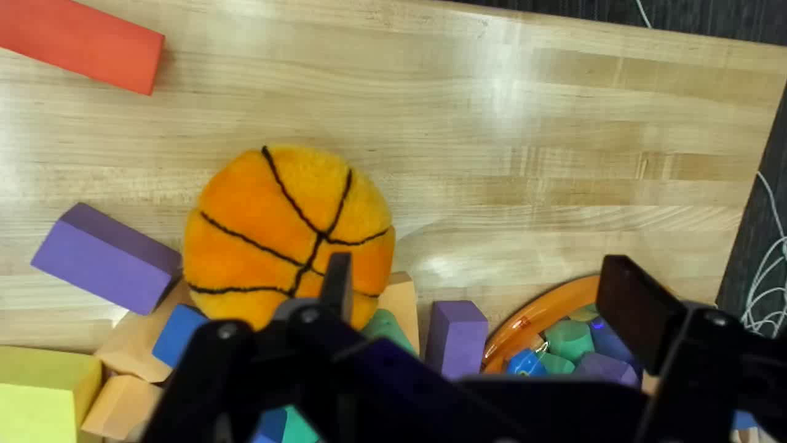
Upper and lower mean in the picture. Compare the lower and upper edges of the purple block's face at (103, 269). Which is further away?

Lower.

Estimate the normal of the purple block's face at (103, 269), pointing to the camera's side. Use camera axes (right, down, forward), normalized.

x=0.28, y=0.17, z=-0.94

